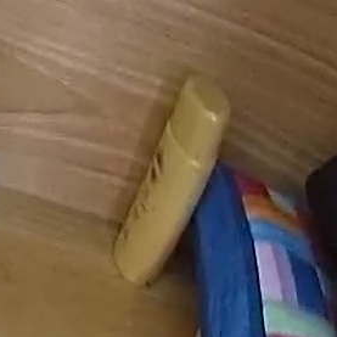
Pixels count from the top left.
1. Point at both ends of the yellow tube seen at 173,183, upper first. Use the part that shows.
212,82 and 127,282
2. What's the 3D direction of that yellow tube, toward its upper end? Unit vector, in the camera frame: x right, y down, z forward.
(0.38, -0.82, -0.42)
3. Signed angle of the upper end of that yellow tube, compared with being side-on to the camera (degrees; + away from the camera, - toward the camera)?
-26
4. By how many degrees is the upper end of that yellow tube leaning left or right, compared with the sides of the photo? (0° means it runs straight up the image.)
23 deg right.
